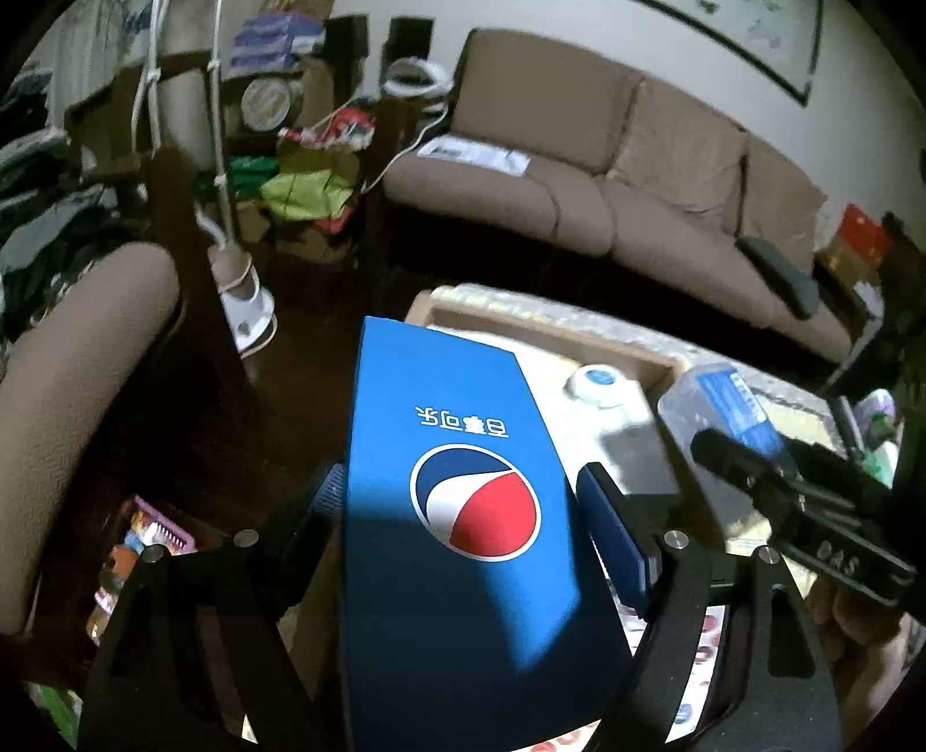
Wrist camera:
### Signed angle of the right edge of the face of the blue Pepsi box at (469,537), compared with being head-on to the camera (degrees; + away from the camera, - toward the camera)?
21

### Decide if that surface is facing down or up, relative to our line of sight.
up

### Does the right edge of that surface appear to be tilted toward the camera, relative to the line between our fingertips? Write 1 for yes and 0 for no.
0

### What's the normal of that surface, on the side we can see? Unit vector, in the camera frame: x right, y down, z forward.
[0.30, -0.77, -0.56]

